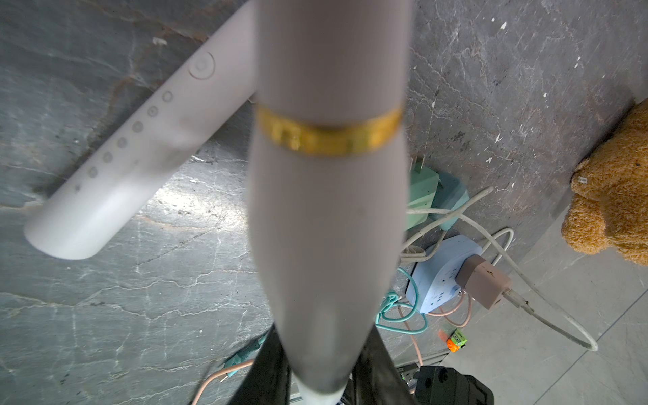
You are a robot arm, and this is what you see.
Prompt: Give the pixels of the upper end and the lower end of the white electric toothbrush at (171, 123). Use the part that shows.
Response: (266, 18) and (51, 255)

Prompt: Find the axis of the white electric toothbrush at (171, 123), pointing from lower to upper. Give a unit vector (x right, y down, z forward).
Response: x=0.70, y=-0.72, z=-0.02

